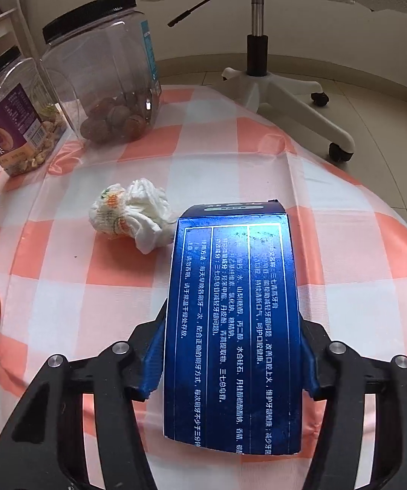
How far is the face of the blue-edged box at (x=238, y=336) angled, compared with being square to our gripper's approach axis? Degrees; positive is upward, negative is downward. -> 41
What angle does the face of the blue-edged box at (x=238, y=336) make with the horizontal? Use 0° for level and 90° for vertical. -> 5°
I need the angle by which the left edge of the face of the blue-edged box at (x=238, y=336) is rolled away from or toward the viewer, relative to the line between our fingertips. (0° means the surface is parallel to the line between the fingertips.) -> 6° away from the viewer
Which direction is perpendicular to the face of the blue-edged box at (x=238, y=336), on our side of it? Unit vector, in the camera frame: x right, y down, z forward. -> x=-0.21, y=-0.45, z=-0.87
